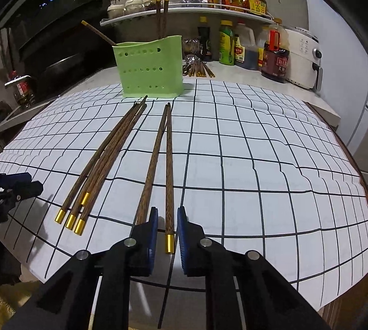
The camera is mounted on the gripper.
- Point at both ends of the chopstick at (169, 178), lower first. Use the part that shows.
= (169, 253) and (168, 102)
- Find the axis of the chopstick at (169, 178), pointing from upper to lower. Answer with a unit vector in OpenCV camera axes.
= (0.07, 0.73, -0.68)
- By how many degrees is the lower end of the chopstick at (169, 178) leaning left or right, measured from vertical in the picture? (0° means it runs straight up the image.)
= 0 degrees
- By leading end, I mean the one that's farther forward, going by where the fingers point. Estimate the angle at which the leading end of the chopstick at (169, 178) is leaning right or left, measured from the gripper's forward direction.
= 0 degrees
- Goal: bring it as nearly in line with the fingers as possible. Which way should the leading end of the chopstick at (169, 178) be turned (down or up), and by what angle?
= Turn it 35 degrees down
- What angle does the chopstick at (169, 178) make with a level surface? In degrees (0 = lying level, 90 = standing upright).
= 0 degrees
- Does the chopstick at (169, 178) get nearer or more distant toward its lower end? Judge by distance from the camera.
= Nearer
